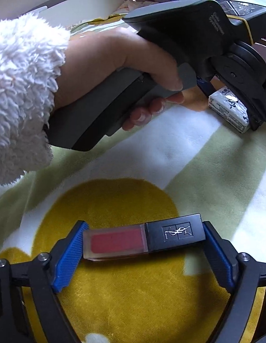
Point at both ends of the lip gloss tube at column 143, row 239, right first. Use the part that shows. column 203, row 224 and column 82, row 248
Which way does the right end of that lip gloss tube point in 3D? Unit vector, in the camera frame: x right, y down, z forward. (0.98, -0.19, 0.00)
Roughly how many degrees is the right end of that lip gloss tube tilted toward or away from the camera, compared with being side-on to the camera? toward by 2°
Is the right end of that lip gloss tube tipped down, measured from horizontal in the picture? nope
